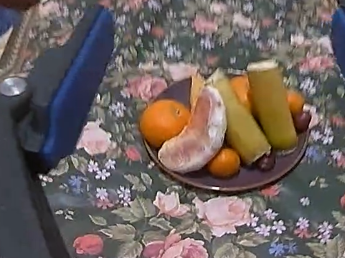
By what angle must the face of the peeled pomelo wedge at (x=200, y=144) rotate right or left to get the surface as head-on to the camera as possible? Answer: turn it right by 20 degrees
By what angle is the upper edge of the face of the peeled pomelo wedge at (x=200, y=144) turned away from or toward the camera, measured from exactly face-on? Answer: 0 degrees
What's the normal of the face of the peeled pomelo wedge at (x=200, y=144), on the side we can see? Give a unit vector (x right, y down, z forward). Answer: (-0.41, -0.05, -0.91)
